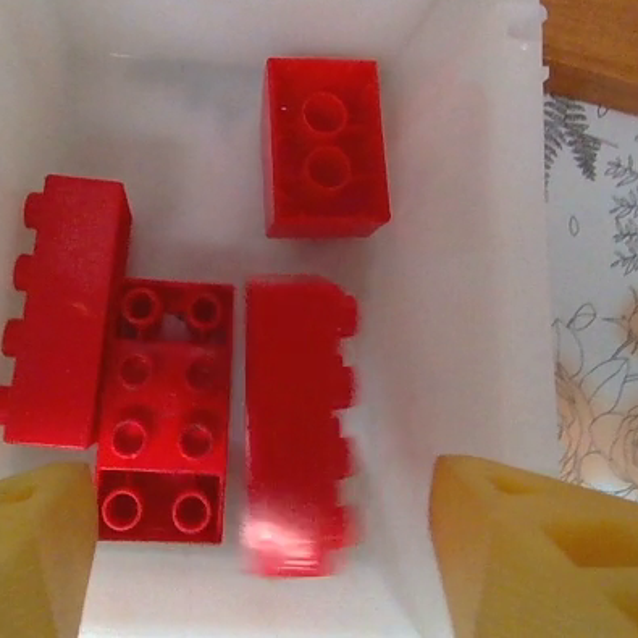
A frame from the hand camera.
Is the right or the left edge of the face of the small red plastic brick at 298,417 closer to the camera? Left.
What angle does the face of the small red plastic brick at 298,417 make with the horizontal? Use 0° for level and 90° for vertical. 2°.
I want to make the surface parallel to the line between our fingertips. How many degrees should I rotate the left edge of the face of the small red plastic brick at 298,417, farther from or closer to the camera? Turn it 7° farther from the camera.
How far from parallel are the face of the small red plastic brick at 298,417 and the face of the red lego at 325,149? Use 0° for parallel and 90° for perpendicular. 4°.
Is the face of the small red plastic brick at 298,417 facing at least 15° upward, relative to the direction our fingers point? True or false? True.
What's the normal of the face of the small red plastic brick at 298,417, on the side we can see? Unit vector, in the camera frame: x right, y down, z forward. [0.21, -0.15, -0.97]
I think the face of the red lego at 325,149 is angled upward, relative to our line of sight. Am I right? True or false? True.
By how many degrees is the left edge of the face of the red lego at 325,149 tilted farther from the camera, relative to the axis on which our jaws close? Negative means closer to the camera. -3
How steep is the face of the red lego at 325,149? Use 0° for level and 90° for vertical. 4°.
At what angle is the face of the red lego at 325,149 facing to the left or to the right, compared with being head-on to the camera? 10° right.
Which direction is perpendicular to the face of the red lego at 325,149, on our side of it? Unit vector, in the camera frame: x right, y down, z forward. [0.15, -0.11, -0.98]
